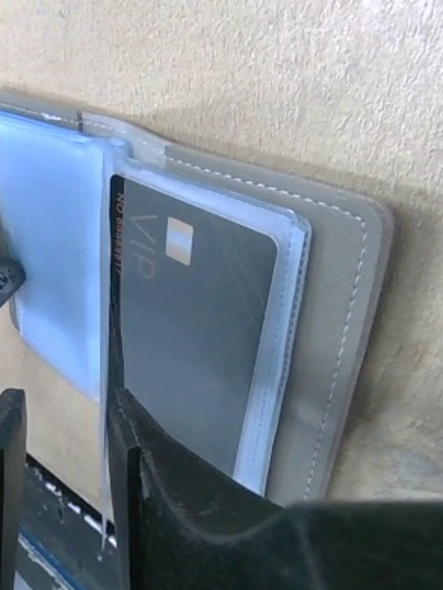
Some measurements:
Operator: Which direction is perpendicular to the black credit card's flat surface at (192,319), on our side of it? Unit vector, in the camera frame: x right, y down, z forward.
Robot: (-0.66, 0.32, -0.69)
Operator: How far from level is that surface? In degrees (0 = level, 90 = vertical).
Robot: 1°
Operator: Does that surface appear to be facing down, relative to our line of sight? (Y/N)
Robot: Y
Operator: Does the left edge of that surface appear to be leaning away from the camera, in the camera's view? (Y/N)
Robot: Y
